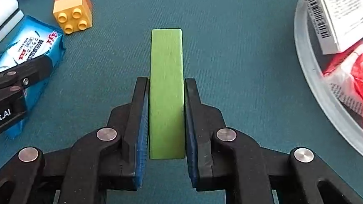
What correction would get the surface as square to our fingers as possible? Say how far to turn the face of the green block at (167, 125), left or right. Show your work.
Normal (right, down, forward): [0.03, -0.04, -1.00]
Fingers: [-0.06, -0.55, 0.83]
Result: Turn it right by 3 degrees
